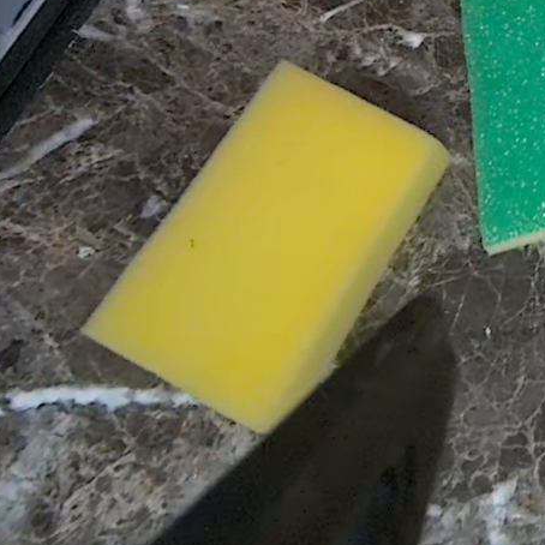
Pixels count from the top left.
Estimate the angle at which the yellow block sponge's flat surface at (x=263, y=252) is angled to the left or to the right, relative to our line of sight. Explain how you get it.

Normal (right, down, forward): [-0.34, -0.13, -0.93]
Result: Left by 20°.

